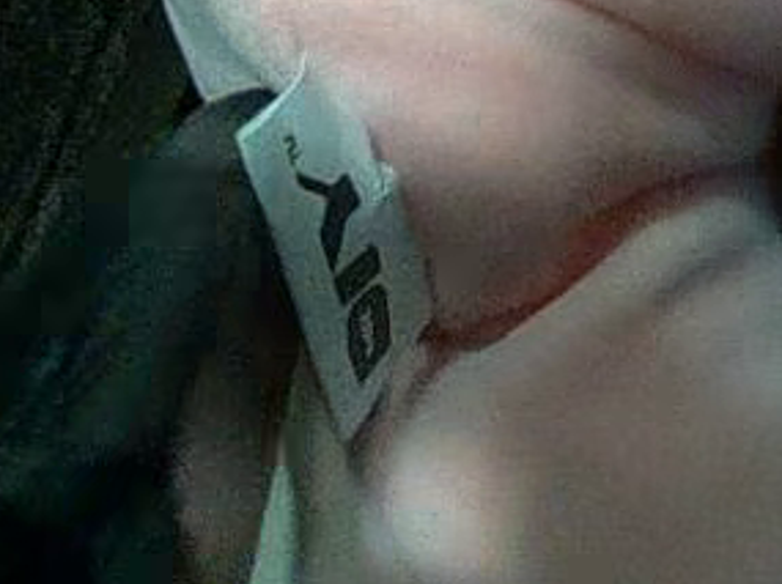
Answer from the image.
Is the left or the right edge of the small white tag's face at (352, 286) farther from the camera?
right

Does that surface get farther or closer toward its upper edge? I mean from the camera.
closer

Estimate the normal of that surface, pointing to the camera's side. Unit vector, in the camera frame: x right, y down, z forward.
[0.69, 0.30, -0.66]

